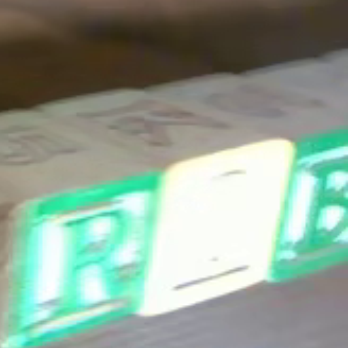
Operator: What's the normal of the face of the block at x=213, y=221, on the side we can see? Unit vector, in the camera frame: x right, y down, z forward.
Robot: x=0.79, y=0.34, z=-0.51
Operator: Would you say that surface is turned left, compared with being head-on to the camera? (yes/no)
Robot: no
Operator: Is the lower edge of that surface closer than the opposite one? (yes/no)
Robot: no
